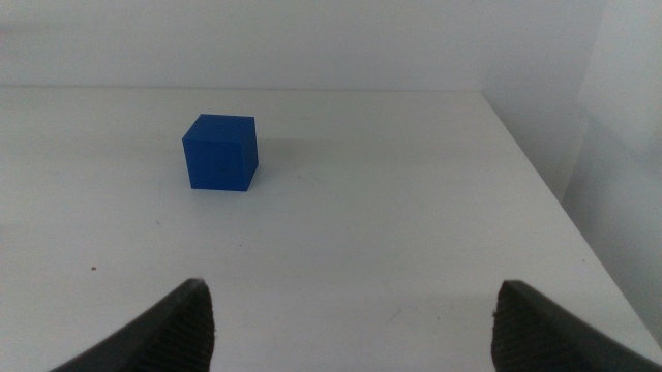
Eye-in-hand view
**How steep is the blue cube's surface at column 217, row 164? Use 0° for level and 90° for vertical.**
84 degrees

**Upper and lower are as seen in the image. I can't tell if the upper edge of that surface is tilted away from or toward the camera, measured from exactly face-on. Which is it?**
toward the camera

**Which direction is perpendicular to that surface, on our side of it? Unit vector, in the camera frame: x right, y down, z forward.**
[-0.04, 0.64, -0.77]

